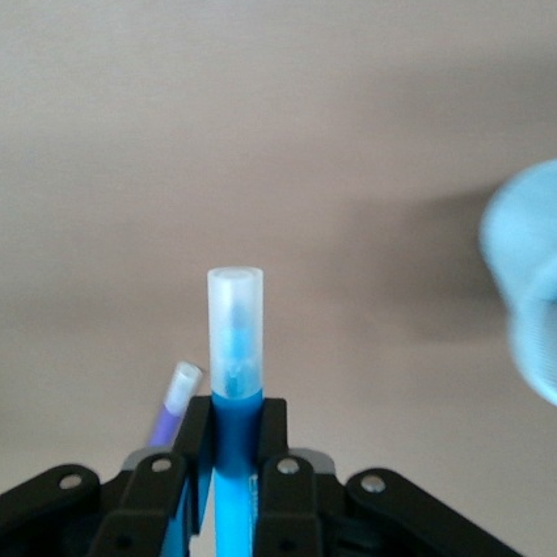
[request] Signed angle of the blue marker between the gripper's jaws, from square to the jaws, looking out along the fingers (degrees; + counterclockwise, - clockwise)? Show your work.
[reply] Ends: lower x=235, y=556; upper x=236, y=267
Axis, upper to lower (right, down, forward): x=-0.01, y=0.98, z=0.19
Fingers: x=-0.02, y=-0.18, z=0.98
Result: -1
